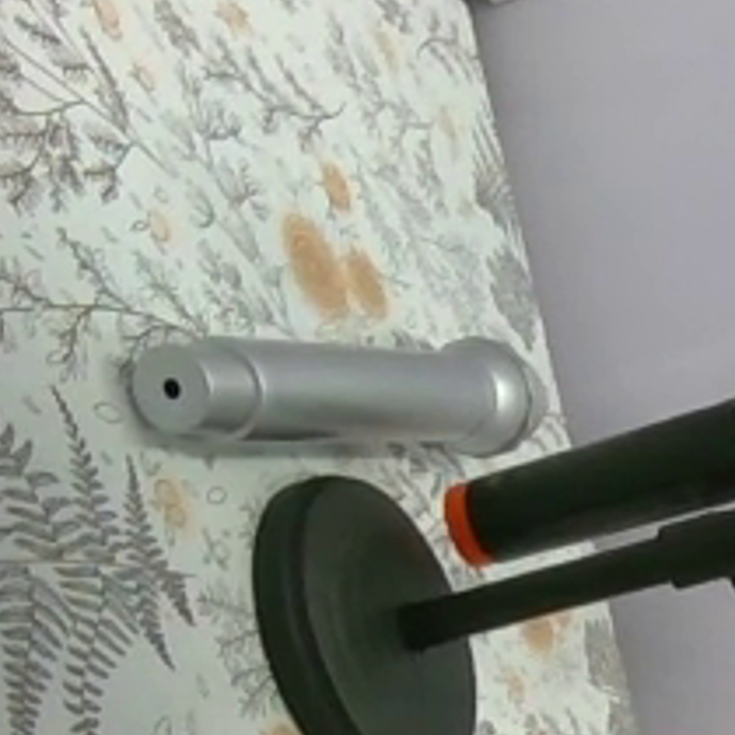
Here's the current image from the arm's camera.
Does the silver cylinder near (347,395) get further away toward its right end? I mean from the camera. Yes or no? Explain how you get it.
Ends: right (544,404); left (132,384)
Axis, left to right (right, down, forward): [0.50, 0.02, 0.87]
Result: yes
